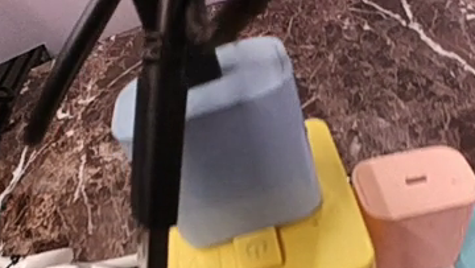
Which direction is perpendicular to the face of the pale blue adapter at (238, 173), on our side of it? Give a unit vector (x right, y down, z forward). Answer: (0.11, 0.59, -0.80)
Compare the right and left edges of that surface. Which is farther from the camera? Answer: right
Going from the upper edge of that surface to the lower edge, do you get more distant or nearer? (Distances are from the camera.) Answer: more distant
